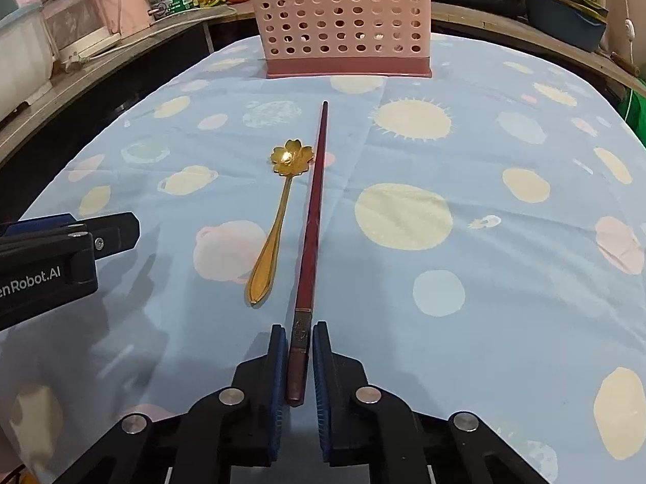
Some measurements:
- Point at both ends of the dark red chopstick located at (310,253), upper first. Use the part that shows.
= (325,101) and (293,406)
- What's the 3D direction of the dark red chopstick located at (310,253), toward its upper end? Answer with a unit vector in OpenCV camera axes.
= (0.06, -0.75, 0.66)
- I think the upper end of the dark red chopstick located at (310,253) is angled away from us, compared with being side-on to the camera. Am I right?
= yes
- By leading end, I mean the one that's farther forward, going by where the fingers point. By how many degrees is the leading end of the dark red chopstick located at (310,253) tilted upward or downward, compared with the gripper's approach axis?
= up by 37 degrees
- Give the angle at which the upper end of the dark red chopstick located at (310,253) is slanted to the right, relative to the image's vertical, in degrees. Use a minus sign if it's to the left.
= 6
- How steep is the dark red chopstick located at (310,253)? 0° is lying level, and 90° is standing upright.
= 1 degree
